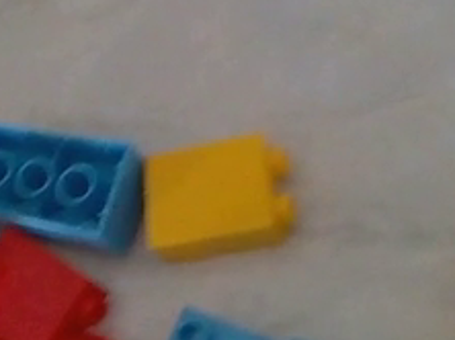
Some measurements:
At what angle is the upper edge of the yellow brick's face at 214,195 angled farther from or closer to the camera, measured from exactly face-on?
Farther from the camera by 23 degrees.

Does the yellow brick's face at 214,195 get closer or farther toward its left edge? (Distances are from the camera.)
Farther.

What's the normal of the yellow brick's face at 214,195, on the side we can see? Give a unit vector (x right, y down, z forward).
[-0.28, -0.40, -0.87]

